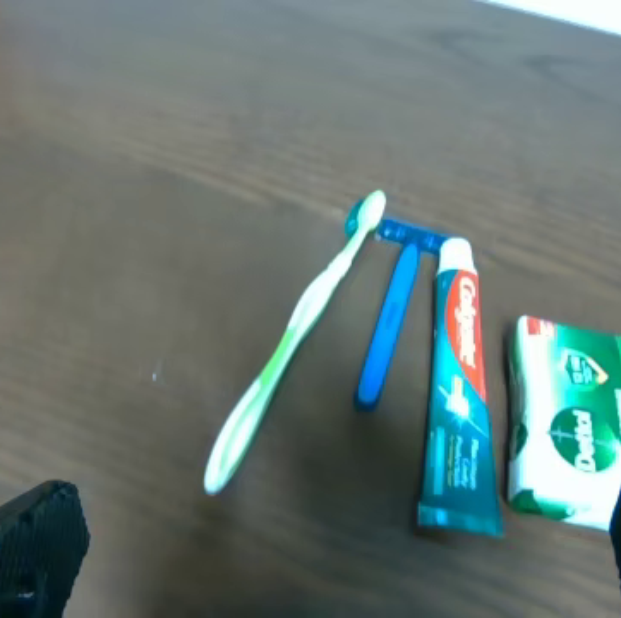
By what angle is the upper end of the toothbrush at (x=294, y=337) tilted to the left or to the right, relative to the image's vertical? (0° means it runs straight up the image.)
To the right by 32°
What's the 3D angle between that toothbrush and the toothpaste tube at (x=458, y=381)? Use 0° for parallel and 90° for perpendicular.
20°
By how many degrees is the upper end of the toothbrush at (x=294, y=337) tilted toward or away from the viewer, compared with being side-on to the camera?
Away from the viewer by 36°
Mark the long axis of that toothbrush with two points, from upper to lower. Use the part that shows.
(x=383, y=192) and (x=201, y=489)
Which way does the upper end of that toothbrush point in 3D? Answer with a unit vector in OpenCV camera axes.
[0.43, -0.69, 0.58]
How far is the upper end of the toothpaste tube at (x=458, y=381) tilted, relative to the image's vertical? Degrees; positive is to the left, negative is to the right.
1
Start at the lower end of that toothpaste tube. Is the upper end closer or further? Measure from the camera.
Further
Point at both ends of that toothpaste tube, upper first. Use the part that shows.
(x=456, y=239) and (x=460, y=532)
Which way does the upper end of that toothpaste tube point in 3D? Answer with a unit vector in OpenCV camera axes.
[0.12, -0.84, 0.52]
